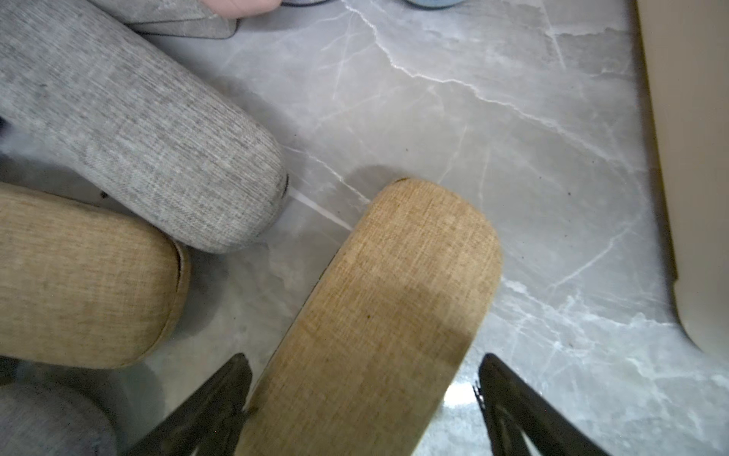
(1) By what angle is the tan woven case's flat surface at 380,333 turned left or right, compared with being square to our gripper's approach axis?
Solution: 1° right
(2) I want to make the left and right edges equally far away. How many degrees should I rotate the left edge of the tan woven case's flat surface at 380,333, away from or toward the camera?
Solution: turn it 4° away from the camera
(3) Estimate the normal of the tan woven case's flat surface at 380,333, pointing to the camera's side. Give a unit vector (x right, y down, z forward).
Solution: (0.02, -0.18, -0.98)
